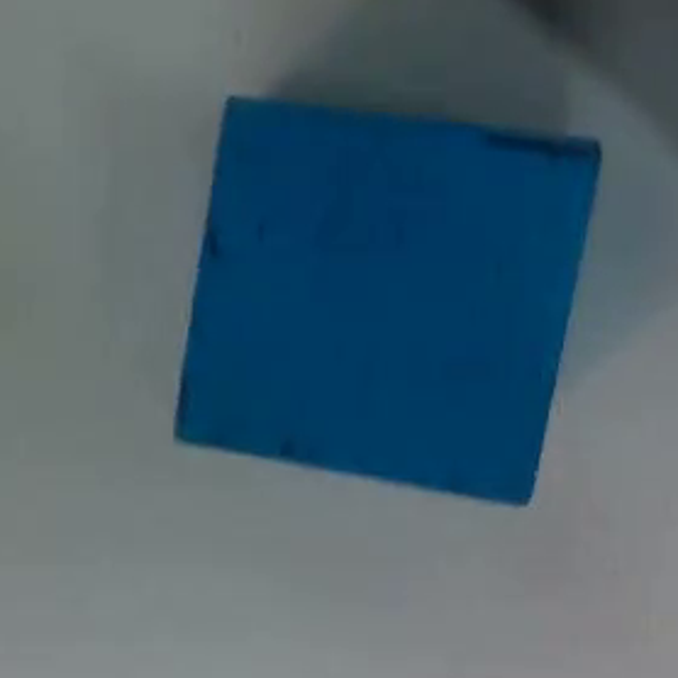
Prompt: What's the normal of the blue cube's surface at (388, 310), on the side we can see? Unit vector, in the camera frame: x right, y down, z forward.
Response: (-0.07, 0.12, -0.99)

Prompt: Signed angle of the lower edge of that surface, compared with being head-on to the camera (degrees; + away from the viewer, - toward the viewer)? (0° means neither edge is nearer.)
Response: 6

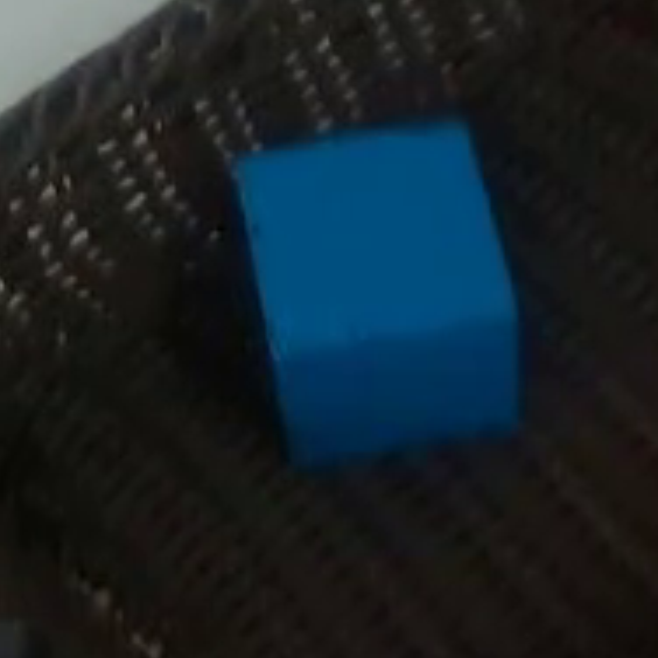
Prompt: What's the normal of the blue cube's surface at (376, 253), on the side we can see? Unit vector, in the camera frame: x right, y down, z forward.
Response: (-0.07, -0.47, -0.88)

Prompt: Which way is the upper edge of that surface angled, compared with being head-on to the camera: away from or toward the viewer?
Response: Away from the viewer

